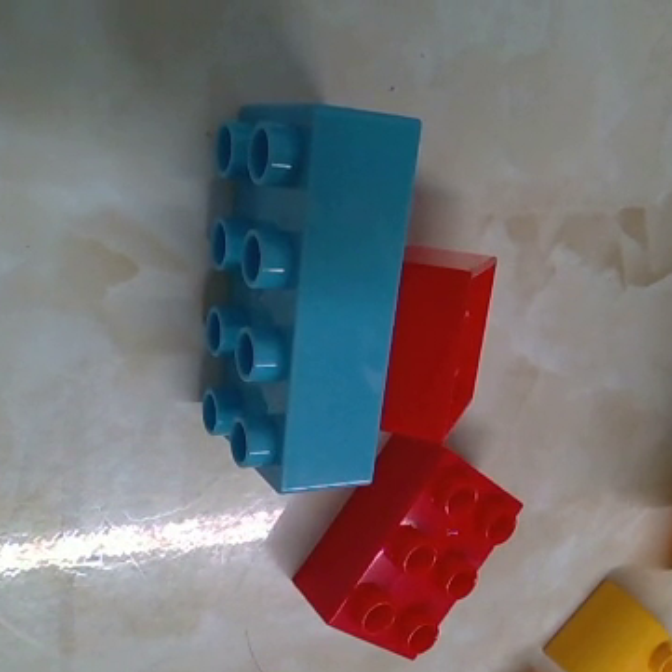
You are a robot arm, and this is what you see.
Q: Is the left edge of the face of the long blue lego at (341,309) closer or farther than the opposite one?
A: Closer.
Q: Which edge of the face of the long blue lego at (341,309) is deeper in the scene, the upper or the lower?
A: Lower.
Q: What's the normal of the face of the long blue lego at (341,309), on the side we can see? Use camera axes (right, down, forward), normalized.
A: x=0.44, y=0.24, z=-0.87
